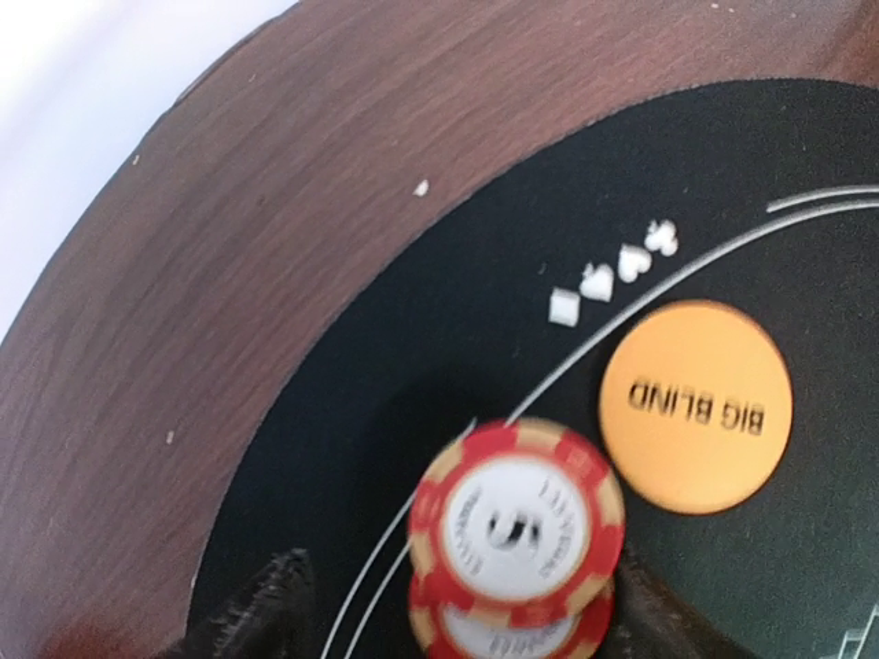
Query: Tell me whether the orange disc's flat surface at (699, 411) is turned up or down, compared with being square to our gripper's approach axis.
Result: up
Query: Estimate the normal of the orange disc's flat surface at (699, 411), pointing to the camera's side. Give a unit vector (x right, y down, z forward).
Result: (-0.21, -0.25, -0.95)
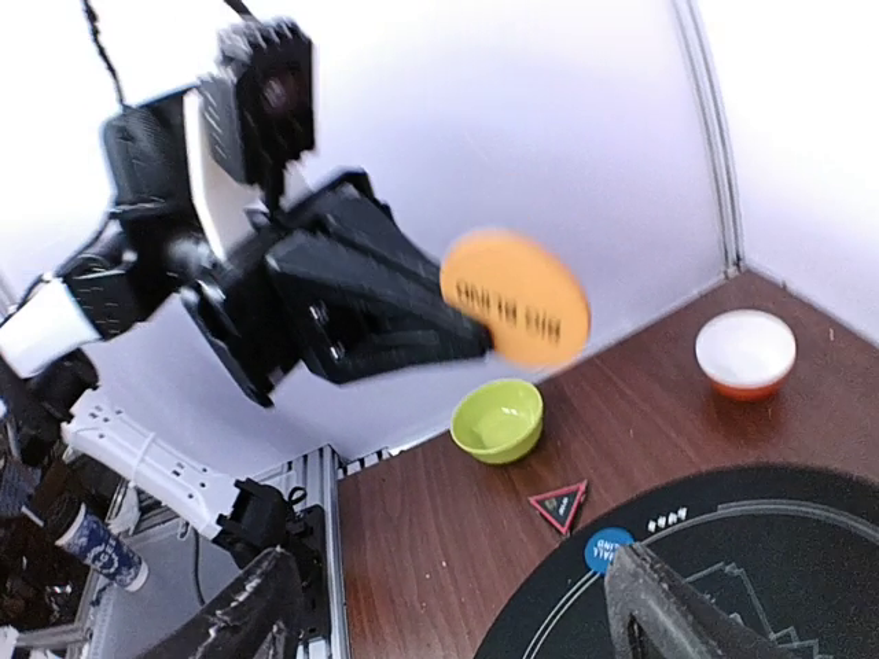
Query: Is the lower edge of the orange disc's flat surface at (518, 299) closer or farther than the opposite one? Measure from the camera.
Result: farther
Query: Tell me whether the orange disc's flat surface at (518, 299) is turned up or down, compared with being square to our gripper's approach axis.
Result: down
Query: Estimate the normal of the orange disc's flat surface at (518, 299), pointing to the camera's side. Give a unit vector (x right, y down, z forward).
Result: (-0.58, 0.55, -0.60)
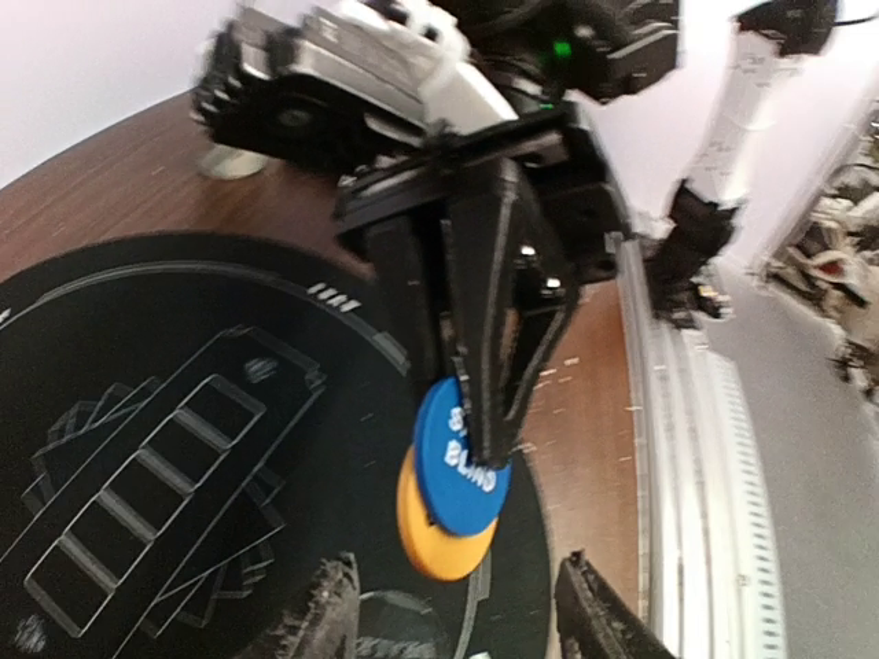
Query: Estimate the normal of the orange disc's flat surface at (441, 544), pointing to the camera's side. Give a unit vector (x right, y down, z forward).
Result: (0.77, -0.15, -0.62)
